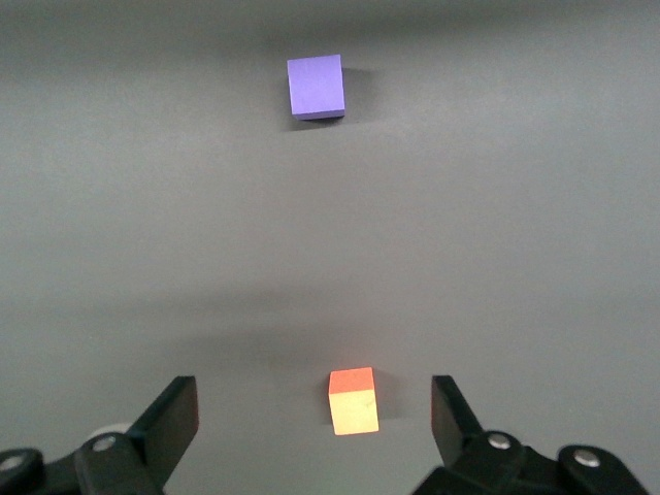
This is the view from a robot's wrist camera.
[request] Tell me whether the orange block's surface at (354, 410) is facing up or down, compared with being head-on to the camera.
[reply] down
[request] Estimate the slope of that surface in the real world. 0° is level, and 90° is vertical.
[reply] 5°
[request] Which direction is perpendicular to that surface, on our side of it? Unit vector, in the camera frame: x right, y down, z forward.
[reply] (0.05, 0.18, -0.98)
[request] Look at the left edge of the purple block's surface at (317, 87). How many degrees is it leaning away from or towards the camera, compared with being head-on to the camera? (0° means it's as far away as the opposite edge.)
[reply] away by 5°
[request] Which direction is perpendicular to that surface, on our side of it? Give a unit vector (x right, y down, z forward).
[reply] (-0.06, 0.22, -0.97)
